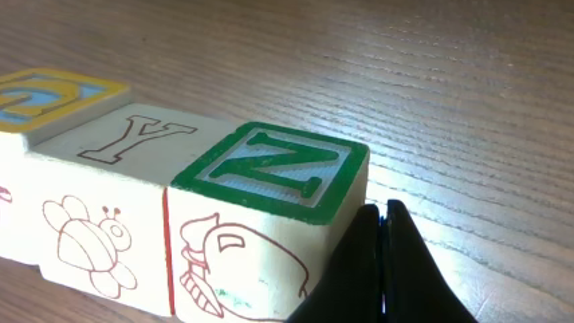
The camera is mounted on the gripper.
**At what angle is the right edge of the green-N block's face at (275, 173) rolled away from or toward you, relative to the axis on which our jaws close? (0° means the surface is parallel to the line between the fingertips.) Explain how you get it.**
Normal (right, down, forward): (0.04, -0.86, -0.51)
Line between the fingertips: (0.98, 0.02, -0.19)
Result: away from me by 6°

